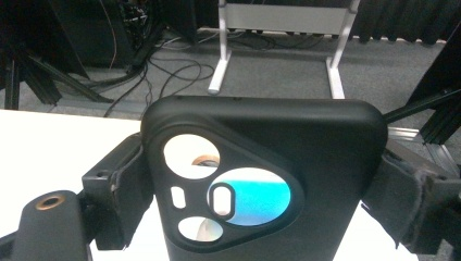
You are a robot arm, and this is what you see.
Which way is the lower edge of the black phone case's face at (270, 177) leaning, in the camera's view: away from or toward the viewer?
Away from the viewer

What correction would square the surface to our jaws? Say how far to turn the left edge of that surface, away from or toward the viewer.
Turn it toward the viewer by 3 degrees

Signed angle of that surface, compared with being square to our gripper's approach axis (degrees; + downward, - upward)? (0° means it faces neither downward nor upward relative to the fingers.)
7

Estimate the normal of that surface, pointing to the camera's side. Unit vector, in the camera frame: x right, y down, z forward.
[-0.04, 0.42, -0.91]

